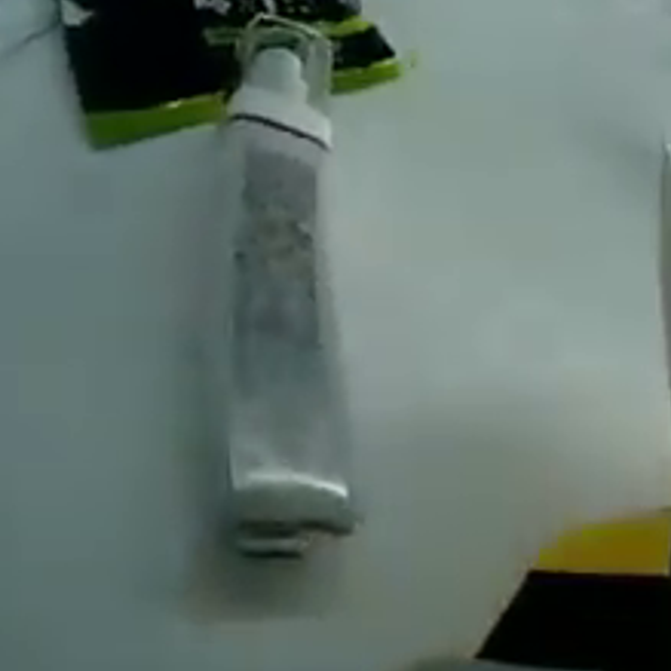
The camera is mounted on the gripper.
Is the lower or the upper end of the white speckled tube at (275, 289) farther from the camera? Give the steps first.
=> Ends: upper (292, 21); lower (313, 554)
Axis, lower to upper (right, down, forward): x=-0.09, y=-0.89, z=0.46
Result: Upper.
